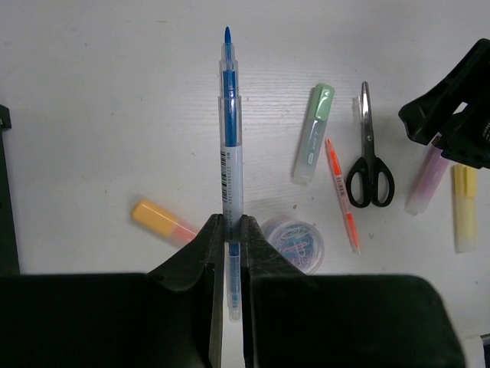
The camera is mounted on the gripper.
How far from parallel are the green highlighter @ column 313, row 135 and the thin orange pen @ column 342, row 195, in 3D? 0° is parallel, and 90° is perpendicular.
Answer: 32°
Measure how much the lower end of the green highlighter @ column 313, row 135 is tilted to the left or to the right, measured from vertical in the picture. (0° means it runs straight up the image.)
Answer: to the left by 14°
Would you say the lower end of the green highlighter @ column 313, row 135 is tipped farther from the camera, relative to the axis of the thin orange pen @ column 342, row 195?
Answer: no
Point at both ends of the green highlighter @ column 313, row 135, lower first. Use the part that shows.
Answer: column 301, row 183 and column 326, row 84
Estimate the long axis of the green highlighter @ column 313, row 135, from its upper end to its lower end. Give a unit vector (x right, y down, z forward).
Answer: (-0.26, 0.97, -0.04)
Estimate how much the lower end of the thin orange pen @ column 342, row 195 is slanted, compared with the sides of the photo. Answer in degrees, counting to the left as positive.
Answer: -15
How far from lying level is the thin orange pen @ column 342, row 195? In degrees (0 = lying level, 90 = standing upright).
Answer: 1°
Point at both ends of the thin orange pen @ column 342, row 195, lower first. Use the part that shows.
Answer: column 357, row 253 and column 327, row 139
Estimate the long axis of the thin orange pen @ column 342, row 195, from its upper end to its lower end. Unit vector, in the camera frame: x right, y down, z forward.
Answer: (0.28, 0.96, 0.05)
